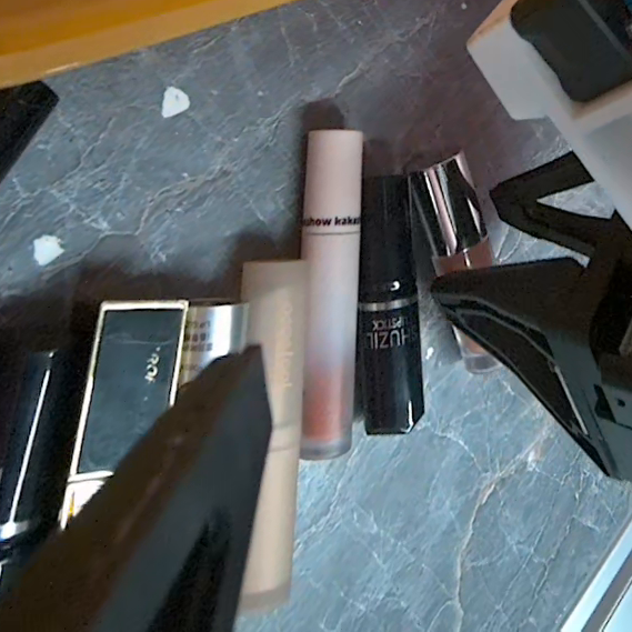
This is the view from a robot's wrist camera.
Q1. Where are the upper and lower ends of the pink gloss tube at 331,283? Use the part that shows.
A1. 333,129 and 330,458

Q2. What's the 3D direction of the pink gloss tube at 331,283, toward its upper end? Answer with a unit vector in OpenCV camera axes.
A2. [-0.04, -0.98, -0.17]

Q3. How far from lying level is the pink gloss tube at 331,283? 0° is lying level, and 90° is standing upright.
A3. 0°

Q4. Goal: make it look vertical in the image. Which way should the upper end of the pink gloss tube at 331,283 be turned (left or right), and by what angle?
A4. turn it left by 1°

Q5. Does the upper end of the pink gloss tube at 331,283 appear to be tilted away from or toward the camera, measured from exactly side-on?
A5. toward the camera

